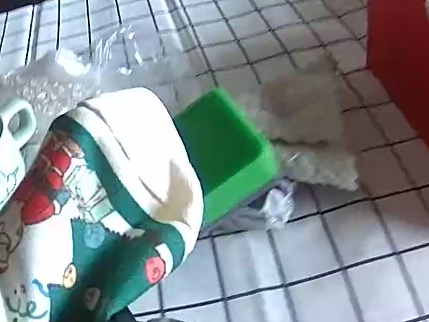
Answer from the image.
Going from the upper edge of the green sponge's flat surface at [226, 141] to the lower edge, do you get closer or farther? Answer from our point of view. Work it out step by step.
Normal (right, down, forward): (-0.50, -0.38, -0.78)
Result: Closer.

